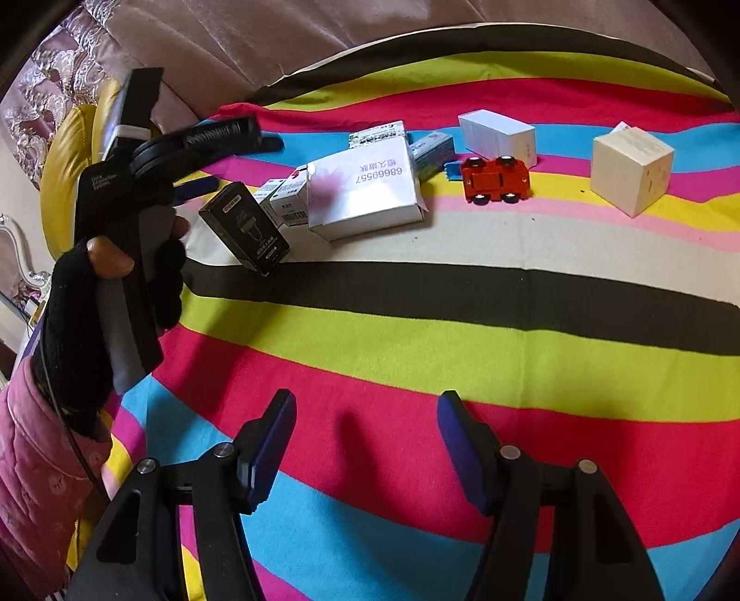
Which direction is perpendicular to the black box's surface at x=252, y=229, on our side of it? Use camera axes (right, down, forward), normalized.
[0.67, 0.28, -0.68]

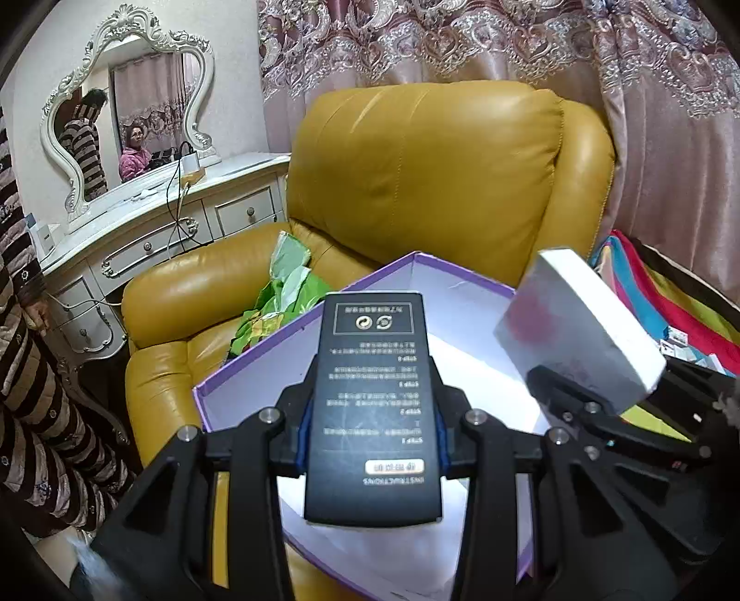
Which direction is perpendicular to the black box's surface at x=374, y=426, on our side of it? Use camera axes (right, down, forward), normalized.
[-0.06, -0.64, -0.77]

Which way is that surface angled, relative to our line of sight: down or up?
Up.

